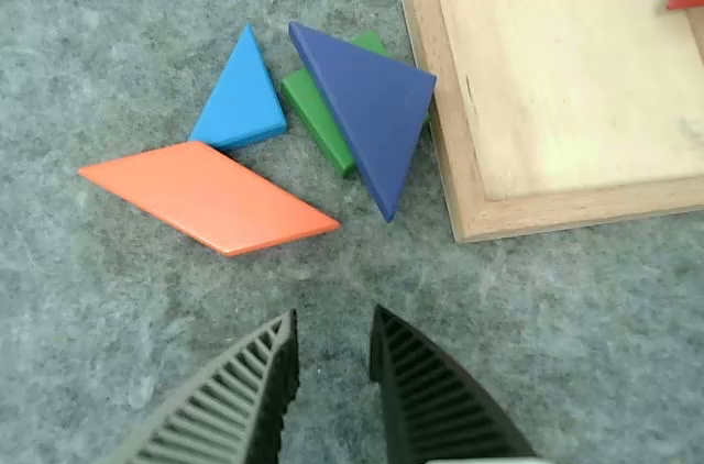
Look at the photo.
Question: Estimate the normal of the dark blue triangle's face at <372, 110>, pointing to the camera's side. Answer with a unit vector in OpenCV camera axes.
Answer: x=0.23, y=-0.24, z=-0.94

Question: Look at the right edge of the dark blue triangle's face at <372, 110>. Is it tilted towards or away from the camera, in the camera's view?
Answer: away from the camera

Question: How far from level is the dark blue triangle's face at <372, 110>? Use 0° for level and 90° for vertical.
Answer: 9 degrees

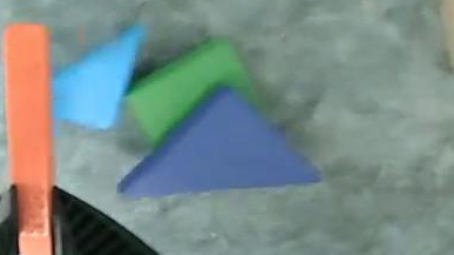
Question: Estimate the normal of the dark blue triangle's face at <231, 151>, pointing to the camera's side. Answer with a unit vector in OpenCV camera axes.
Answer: x=0.20, y=0.45, z=-0.87

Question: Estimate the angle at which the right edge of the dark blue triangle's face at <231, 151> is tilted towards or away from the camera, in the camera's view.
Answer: 14 degrees away from the camera

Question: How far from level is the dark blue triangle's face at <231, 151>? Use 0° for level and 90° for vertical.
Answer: 5 degrees

